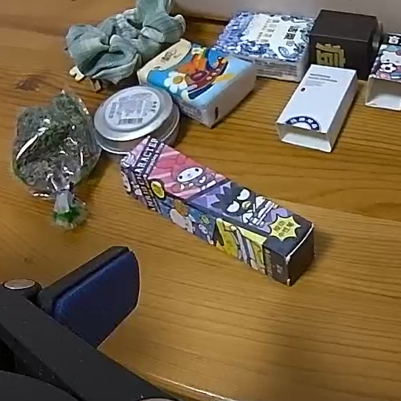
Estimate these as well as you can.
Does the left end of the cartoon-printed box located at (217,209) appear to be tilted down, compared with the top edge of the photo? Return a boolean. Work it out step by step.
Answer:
Ends: left (126,153); right (310,263)
Result: False
